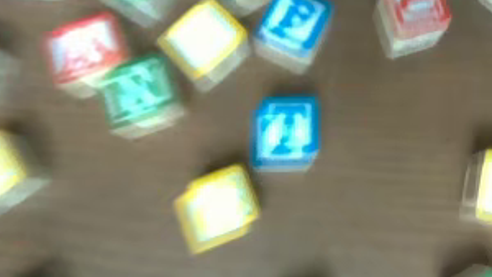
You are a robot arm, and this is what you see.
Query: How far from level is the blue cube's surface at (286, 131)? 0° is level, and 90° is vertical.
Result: 1°
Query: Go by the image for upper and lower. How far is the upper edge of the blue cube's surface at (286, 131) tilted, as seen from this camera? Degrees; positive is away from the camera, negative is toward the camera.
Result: 10
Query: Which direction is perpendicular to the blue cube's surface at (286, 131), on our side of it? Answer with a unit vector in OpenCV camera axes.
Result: [-0.13, -0.16, -0.98]
